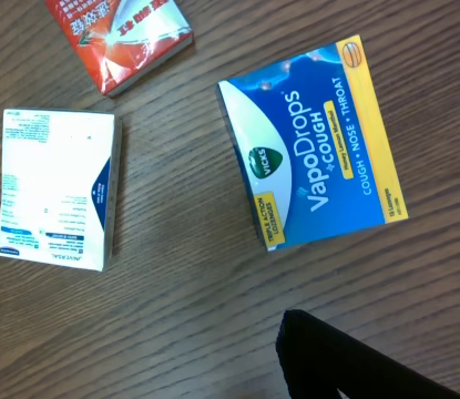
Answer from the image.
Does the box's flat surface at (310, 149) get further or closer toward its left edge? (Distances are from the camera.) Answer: closer
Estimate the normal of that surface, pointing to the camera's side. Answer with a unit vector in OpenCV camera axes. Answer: (0.12, 0.10, -0.99)
